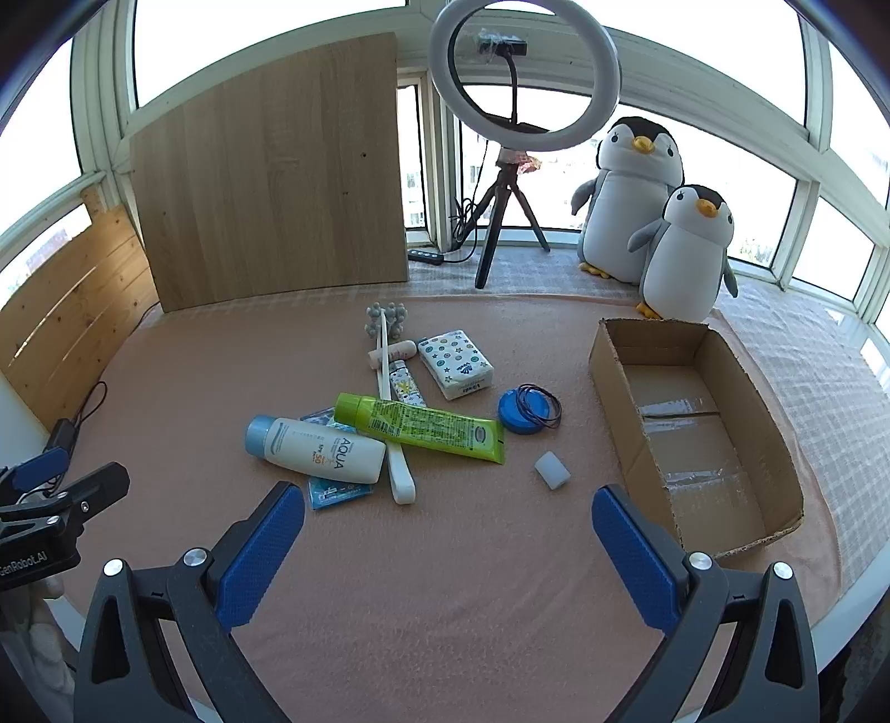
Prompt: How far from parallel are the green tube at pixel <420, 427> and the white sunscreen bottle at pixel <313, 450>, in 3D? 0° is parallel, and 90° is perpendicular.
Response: 20°

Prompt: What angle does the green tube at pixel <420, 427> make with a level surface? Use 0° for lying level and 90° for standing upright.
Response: 19°

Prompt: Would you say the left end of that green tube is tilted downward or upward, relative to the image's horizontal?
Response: up

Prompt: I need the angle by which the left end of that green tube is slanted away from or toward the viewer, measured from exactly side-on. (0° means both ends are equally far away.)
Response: toward by 8°

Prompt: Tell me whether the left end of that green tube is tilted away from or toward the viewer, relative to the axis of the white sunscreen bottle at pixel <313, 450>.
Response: toward

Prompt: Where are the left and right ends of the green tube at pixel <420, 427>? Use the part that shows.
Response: <335, 407> and <507, 444>

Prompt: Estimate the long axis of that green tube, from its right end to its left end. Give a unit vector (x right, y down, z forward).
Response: x=-0.96, y=-0.24, z=-0.15

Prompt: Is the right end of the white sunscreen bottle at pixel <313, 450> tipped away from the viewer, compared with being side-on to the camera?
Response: no

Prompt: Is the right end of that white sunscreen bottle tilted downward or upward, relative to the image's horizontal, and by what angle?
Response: down by 16°

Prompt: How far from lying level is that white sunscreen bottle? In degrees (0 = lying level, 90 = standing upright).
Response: 1°

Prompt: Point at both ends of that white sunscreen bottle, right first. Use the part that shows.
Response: <382, 468> and <246, 430>

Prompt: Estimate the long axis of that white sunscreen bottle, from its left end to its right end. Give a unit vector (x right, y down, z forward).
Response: x=0.97, y=0.14, z=-0.19

